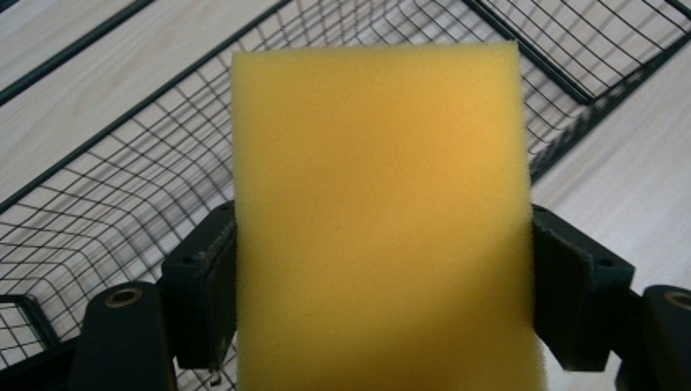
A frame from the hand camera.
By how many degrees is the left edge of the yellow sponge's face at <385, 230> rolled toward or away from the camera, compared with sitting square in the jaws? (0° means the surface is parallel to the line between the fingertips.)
0°

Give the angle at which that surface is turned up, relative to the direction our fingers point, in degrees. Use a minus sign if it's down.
19

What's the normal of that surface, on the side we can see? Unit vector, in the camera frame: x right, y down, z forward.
(0.01, -0.03, -1.00)

